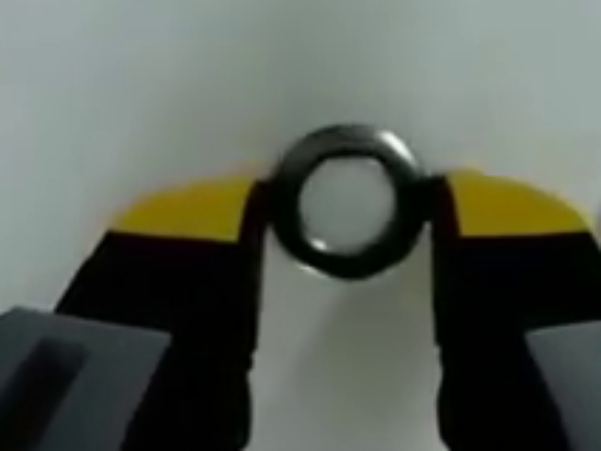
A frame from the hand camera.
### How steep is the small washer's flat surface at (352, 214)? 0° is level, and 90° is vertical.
1 degree.

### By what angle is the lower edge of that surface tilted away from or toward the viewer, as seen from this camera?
Away from the viewer by 7 degrees.

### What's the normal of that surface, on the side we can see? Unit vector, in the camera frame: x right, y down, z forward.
(-0.09, 0.14, -0.99)

